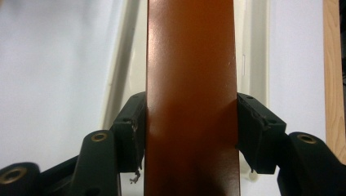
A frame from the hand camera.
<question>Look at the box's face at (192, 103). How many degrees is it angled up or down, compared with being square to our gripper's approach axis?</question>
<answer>24° up</answer>
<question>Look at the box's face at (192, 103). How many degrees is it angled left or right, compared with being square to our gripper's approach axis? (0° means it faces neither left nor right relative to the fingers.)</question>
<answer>0°</answer>
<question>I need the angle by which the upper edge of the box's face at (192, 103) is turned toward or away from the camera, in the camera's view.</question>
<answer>5° away from the camera</answer>
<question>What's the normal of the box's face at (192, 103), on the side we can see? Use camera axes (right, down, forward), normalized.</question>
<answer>[0.00, -0.12, -0.99]</answer>
